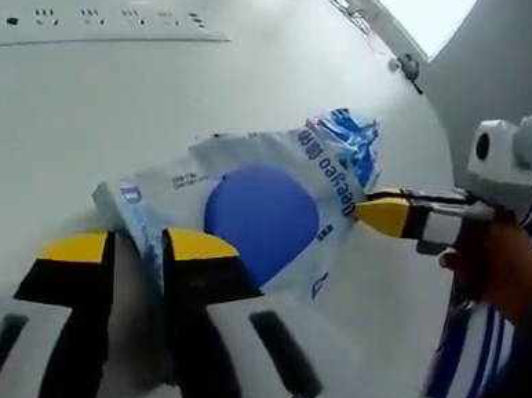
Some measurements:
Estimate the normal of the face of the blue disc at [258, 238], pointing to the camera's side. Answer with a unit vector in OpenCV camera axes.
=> [0.71, -0.28, -0.65]
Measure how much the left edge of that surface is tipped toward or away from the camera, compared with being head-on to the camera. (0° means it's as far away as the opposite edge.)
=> 45 degrees toward
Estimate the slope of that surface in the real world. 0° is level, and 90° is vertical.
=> 7 degrees
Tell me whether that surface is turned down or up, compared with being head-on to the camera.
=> up
